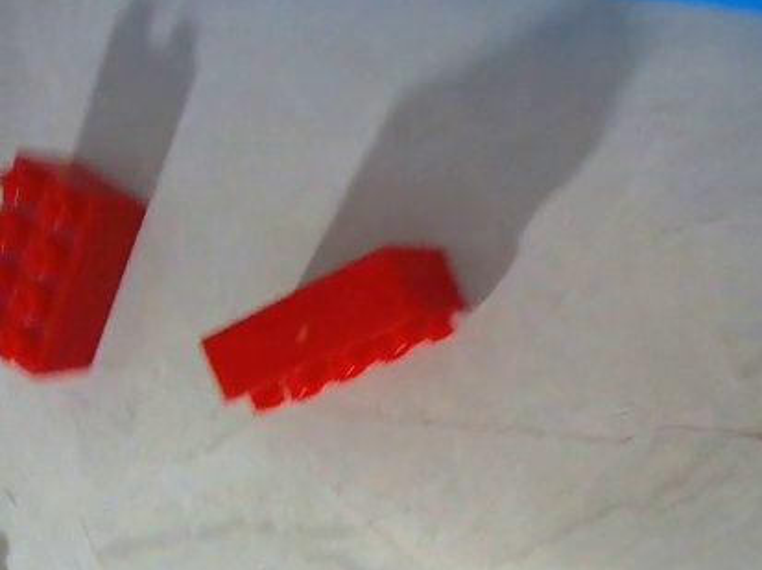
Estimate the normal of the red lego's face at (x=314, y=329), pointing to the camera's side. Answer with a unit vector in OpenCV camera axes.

[-0.51, -0.01, -0.86]

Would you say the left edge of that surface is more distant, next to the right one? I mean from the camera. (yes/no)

Yes

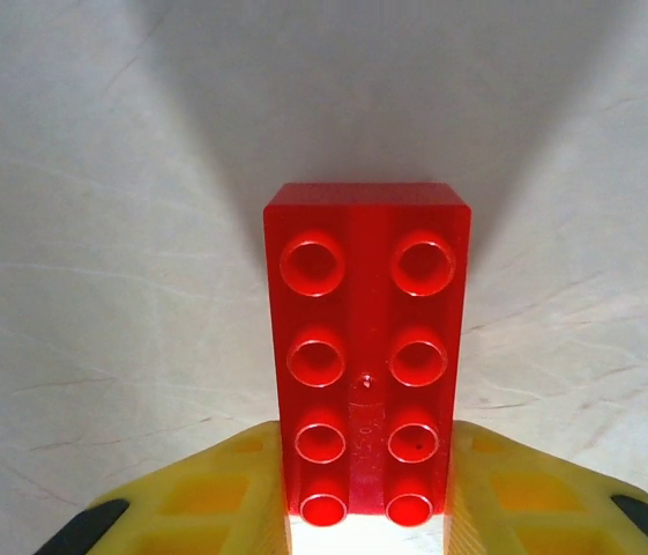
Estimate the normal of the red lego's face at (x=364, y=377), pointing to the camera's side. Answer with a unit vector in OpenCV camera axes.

[-0.09, 0.36, -0.93]

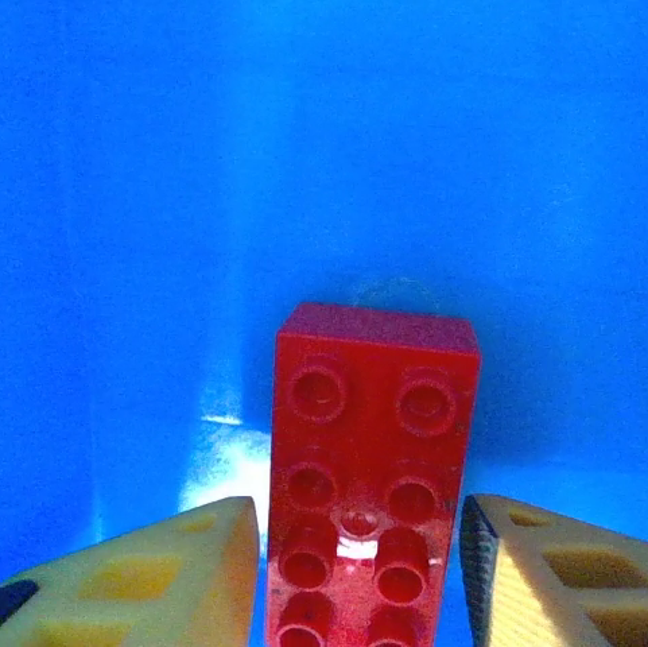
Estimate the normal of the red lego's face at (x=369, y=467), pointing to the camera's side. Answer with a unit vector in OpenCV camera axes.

[-0.16, 0.24, -0.96]

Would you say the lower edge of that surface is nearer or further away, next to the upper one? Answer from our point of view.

Further away

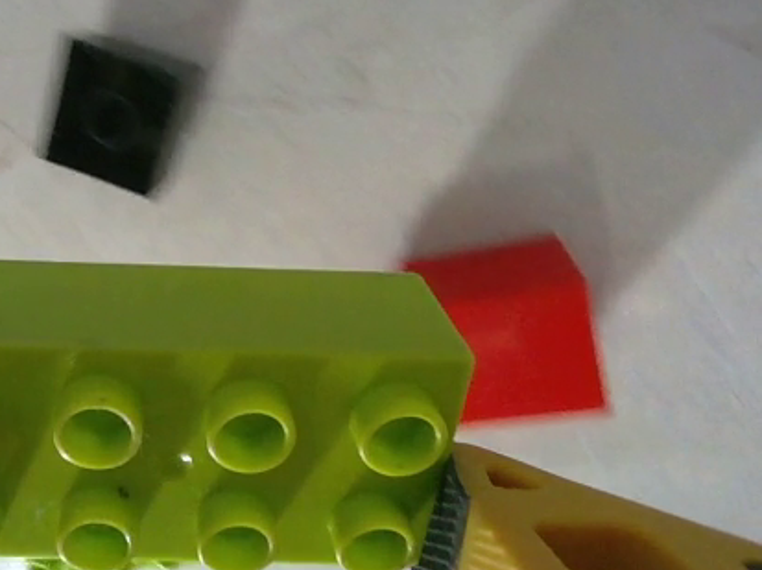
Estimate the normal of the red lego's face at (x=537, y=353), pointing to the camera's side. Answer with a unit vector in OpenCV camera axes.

[-0.05, 0.36, -0.93]

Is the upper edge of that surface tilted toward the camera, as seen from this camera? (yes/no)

Yes

